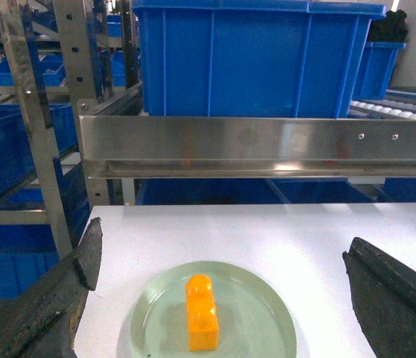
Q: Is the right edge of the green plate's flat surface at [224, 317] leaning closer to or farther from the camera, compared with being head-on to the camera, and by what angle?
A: 7° farther from the camera
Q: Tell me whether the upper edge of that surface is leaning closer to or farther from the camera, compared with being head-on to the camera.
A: farther from the camera
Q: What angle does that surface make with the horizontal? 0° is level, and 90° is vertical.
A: 2°
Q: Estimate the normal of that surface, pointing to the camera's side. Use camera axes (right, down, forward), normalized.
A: [0.06, -0.86, -0.51]
